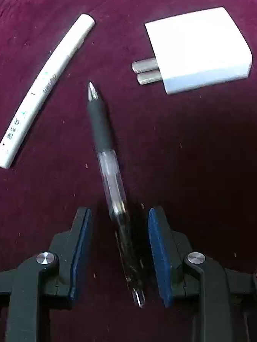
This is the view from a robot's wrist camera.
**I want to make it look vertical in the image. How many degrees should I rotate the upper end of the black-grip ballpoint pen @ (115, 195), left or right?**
turn it right by 13 degrees

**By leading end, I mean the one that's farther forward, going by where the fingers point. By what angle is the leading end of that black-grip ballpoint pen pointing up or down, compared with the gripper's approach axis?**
up by 57 degrees

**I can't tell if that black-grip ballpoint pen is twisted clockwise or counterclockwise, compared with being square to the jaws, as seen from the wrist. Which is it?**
counterclockwise

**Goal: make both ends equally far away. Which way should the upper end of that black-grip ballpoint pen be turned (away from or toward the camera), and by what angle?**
turn it toward the camera by 11 degrees

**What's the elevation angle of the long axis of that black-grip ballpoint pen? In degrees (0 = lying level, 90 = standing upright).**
1 degree

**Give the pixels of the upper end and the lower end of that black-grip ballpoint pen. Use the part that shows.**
(91, 82) and (141, 307)

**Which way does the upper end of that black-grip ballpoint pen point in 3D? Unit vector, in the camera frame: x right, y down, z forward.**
(-0.23, -0.95, 0.23)

